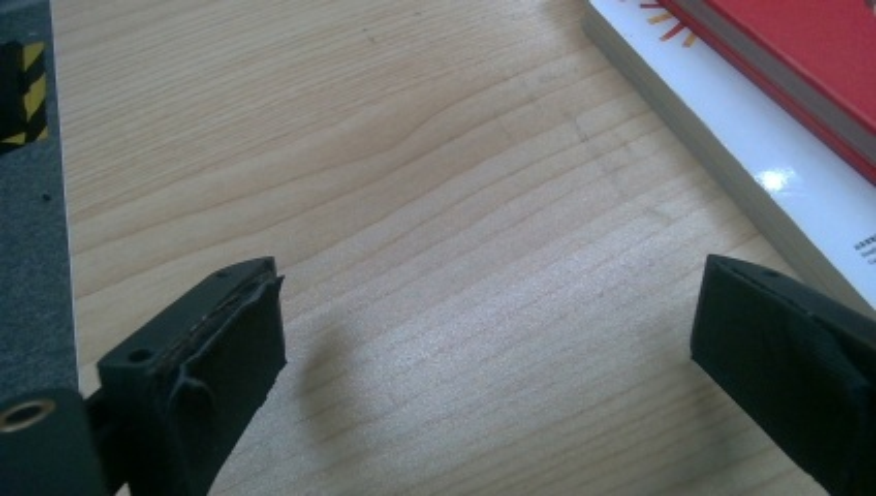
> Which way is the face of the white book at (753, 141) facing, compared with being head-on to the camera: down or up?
up
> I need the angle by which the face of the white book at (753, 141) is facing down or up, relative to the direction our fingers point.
up by 41 deg
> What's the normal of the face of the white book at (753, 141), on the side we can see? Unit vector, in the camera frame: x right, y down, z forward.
[-0.12, -0.39, -0.91]
